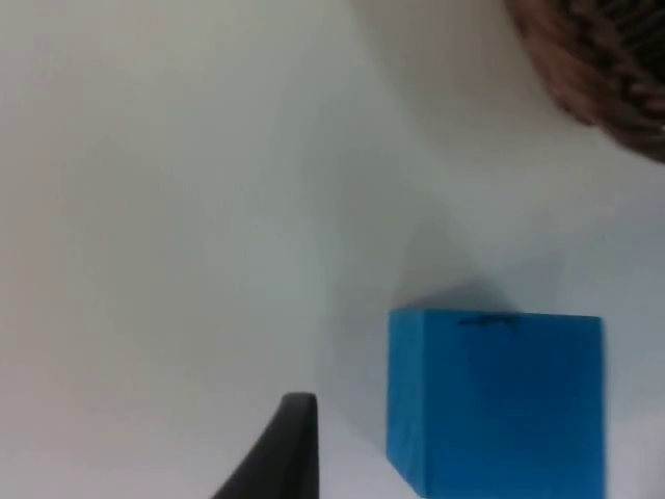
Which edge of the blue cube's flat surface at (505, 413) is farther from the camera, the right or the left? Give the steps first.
Normal (right, down, forward): (0.07, -0.16, -0.98)
Result: right

